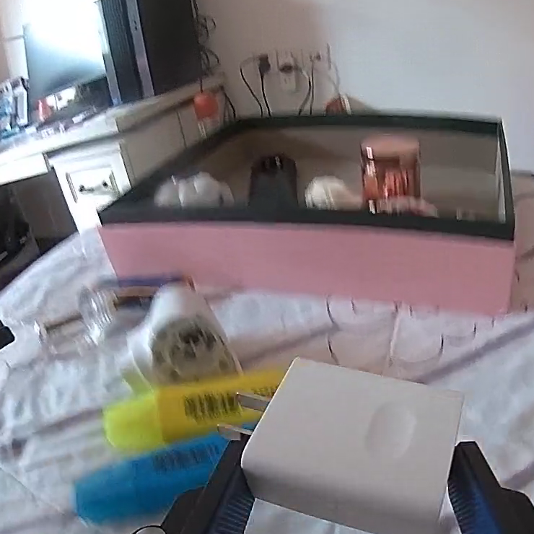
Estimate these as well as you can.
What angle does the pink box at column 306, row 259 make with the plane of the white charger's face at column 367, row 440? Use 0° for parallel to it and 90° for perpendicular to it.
2°.

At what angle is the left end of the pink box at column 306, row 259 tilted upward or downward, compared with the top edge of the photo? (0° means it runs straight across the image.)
5° upward.

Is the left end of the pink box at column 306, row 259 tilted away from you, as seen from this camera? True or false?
True.

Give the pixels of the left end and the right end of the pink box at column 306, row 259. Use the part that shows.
column 98, row 248 and column 514, row 283

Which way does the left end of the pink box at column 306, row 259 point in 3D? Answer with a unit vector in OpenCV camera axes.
x=-0.90, y=-0.08, z=0.43

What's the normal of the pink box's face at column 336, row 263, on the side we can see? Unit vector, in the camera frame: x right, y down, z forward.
x=-0.41, y=0.50, z=-0.76

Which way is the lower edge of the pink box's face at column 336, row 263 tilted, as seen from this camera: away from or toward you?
Away from me.

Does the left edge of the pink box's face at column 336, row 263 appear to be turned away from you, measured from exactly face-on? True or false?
True.

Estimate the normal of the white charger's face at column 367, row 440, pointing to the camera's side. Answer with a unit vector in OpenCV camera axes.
x=-0.15, y=-0.82, z=-0.56

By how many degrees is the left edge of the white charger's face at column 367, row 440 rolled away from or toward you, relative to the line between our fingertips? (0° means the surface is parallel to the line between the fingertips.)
2° away from me.

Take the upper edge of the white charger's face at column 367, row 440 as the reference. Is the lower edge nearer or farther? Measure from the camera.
Nearer.

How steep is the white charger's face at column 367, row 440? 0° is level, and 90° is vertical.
4°.

